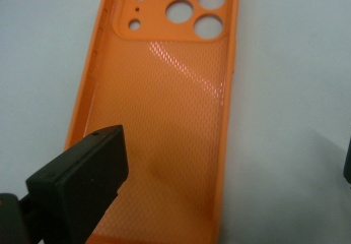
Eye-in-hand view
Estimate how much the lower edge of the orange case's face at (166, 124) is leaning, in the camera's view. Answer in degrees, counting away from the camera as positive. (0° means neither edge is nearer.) -14
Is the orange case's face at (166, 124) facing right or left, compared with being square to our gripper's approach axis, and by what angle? 4° left.
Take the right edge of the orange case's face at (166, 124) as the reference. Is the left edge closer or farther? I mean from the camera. Farther.
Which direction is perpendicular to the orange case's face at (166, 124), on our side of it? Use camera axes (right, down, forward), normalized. [-0.23, -0.25, -0.94]
